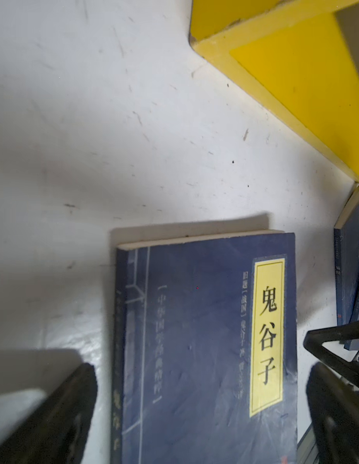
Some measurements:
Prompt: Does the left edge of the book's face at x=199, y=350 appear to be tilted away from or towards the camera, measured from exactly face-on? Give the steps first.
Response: Normal (right, down, forward): [0.61, 0.10, -0.78]
Result: towards

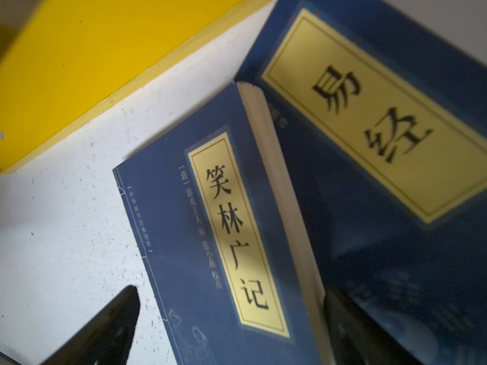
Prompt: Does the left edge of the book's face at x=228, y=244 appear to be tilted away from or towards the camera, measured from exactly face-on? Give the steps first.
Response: Normal (right, down, forward): [-0.53, 0.20, -0.82]
Result: away

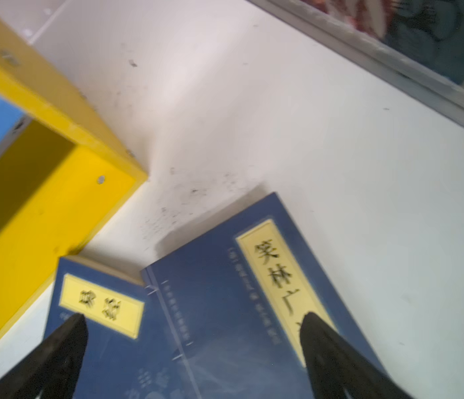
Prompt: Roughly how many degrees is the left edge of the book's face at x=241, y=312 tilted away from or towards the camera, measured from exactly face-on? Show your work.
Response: Normal (right, down, forward): [-0.13, -0.18, -0.98]
Result: away by 6°

